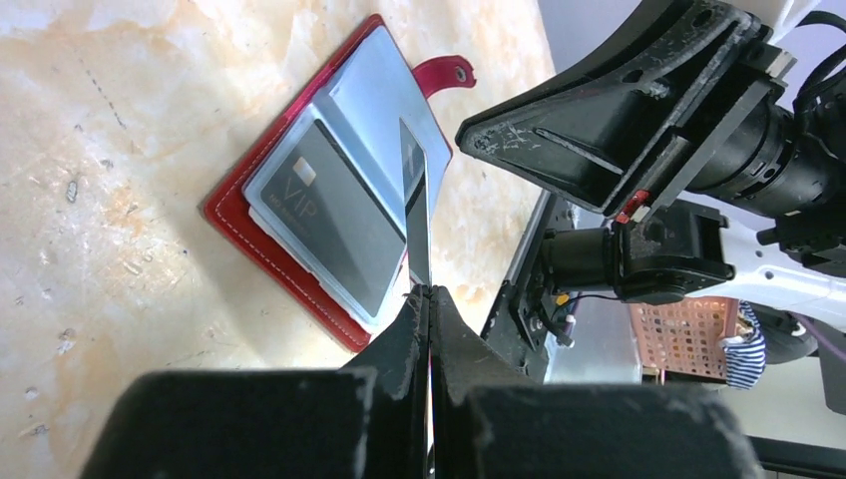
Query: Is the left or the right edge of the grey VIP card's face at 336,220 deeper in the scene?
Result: right
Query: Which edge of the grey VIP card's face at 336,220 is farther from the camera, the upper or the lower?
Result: upper
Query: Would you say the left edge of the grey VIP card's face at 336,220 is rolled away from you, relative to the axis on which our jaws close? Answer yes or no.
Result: no
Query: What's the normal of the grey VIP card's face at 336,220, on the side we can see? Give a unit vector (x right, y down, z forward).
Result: x=0.83, y=-0.08, z=-0.55
